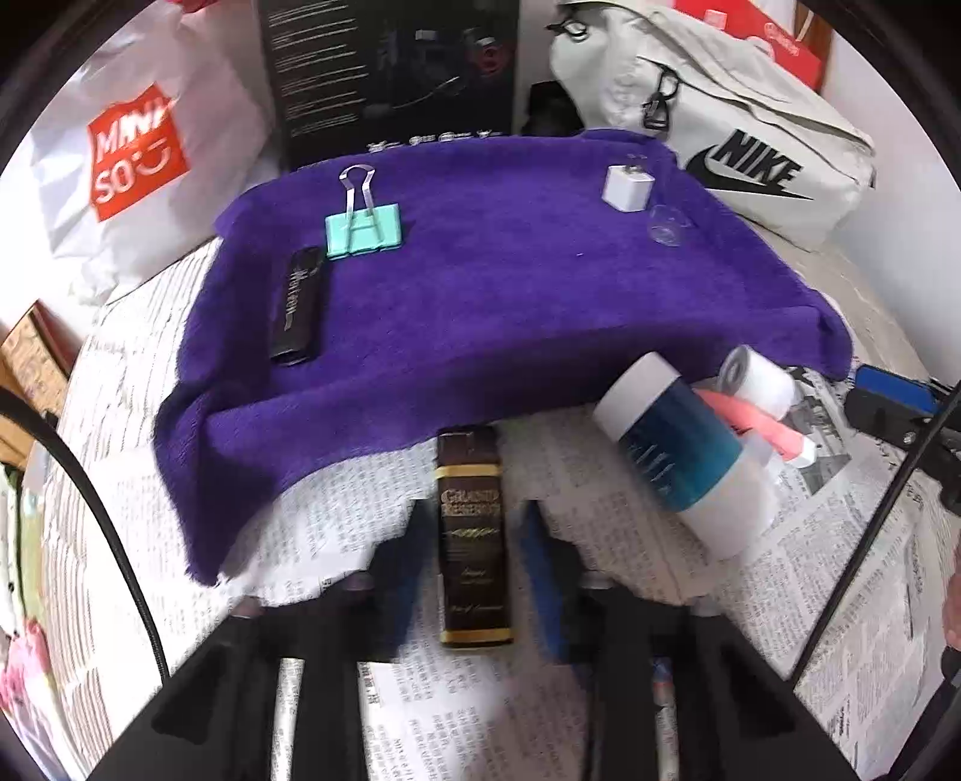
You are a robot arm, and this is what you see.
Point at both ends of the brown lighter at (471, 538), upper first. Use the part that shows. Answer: (464, 427) and (478, 647)
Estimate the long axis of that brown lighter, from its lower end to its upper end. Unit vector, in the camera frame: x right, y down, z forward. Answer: (-0.07, -0.86, 0.50)
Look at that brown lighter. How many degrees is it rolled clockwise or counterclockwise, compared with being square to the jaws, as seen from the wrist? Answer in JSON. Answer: {"direction": "counterclockwise", "degrees": 5}
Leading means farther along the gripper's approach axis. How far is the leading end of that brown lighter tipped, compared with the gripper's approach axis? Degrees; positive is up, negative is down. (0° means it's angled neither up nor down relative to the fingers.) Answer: 49
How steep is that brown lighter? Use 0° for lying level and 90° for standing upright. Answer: 1 deg
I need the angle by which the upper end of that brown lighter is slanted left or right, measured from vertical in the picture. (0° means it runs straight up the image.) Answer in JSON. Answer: {"direction": "left", "degrees": 3}
